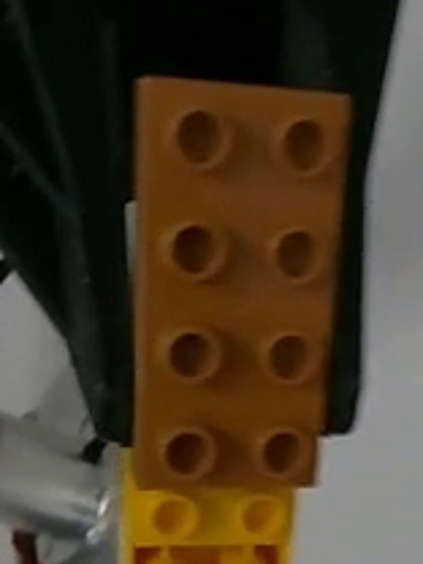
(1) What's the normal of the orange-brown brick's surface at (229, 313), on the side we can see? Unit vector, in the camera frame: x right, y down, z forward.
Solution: [0.14, 0.19, -0.97]
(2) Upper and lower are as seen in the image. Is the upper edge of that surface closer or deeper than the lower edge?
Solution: closer
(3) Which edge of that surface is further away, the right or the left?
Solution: right
